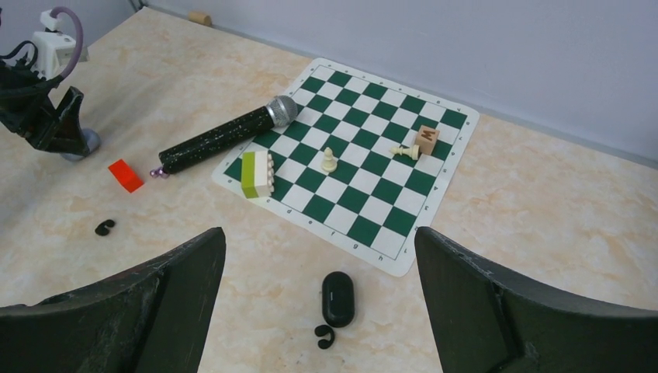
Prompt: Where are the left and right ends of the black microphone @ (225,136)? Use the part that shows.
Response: (148,171) and (296,104)

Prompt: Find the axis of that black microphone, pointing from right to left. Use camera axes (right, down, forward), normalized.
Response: x=-0.88, y=0.44, z=-0.17

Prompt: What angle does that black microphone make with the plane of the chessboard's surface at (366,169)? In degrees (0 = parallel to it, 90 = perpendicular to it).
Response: 3°

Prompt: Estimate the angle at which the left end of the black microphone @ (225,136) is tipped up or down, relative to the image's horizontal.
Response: Down by 24°

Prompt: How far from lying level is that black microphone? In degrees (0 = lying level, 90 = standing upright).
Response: 3°

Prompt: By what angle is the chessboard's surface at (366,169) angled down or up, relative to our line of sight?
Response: Up by 35°

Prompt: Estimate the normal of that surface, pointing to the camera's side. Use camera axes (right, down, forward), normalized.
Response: x=-0.05, y=-0.53, z=-0.84

